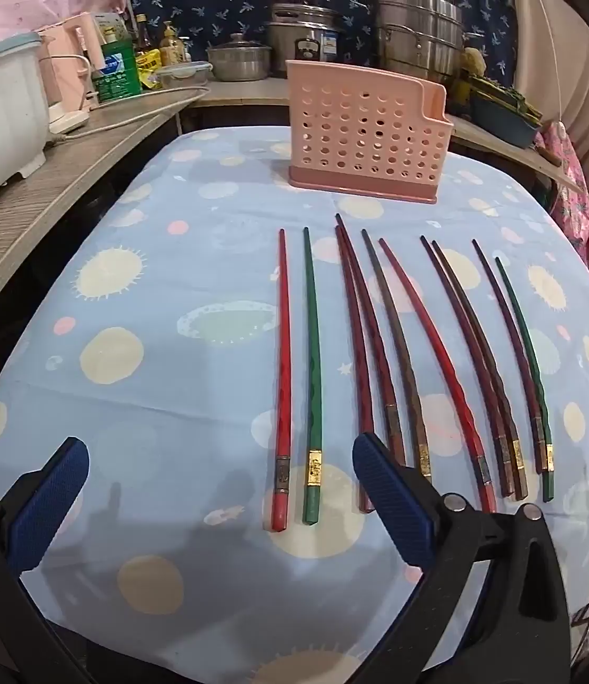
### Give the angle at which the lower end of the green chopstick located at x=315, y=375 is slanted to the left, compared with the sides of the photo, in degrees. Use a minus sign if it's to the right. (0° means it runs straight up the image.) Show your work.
Ends: lower x=310, y=524; upper x=305, y=227
Result: -1

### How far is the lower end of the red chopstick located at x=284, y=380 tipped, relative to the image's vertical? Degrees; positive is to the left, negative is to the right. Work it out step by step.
Ends: lower x=278, y=531; upper x=281, y=229
Result: 0

